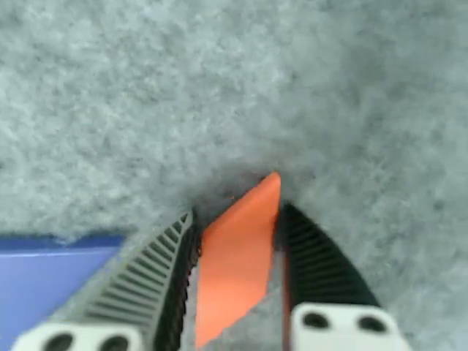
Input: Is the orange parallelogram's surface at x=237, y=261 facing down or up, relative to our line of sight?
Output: down
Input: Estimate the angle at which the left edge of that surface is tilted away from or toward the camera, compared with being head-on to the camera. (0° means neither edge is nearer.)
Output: 10 degrees toward the camera
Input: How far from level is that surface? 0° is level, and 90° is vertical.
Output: 4 degrees
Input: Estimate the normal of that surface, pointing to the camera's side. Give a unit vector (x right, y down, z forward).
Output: (0.12, 0.43, -0.90)
